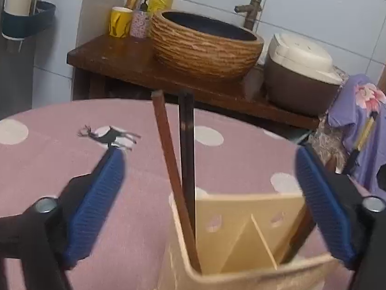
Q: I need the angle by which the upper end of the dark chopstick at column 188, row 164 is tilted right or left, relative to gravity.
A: 16 degrees left
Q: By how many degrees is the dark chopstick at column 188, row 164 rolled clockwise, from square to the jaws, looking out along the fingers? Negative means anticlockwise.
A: -1
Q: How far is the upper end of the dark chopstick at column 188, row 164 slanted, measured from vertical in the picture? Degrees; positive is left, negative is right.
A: 3
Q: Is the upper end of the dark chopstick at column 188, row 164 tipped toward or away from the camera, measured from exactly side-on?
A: toward
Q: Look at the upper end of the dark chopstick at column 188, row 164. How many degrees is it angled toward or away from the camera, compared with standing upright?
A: 3 degrees away
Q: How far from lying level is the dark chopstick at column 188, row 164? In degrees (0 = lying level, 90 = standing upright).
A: 73 degrees
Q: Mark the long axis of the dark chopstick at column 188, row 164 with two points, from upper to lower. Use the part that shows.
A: column 185, row 91 and column 192, row 237
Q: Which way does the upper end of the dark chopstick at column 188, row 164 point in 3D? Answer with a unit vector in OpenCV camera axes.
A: x=-0.03, y=-0.88, z=-0.48
